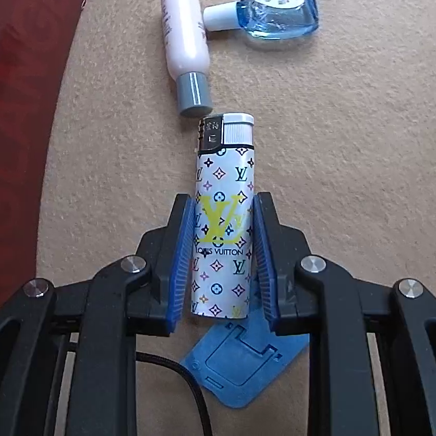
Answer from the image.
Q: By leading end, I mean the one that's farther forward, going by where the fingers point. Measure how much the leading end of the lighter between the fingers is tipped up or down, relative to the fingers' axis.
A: 59 degrees up
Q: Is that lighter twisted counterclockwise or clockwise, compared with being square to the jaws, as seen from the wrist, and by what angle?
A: 2 degrees clockwise
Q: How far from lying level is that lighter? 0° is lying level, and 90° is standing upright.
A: 1 degree
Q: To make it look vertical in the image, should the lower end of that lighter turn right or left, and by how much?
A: turn it 1 degree right
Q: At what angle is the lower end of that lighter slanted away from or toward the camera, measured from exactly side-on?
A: 0 degrees
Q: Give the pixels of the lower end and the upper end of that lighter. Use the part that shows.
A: 221,318 and 226,112
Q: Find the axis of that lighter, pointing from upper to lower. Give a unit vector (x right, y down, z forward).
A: (-0.03, 1.00, 0.01)
